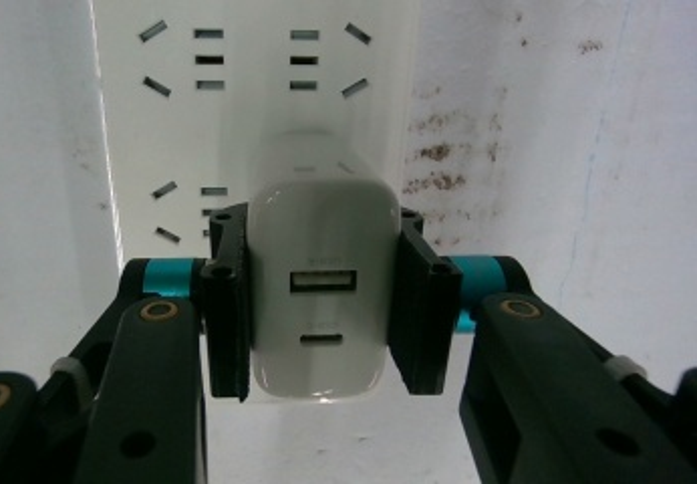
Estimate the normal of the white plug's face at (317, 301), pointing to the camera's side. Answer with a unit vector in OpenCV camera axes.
(0.21, 0.31, -0.93)
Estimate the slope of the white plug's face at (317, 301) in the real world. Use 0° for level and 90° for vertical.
2°
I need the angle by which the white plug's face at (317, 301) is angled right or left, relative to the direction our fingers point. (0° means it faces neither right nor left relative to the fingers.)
2° right
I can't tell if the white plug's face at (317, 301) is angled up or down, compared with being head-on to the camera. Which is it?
Down
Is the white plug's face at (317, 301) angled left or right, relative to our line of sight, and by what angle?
9° right
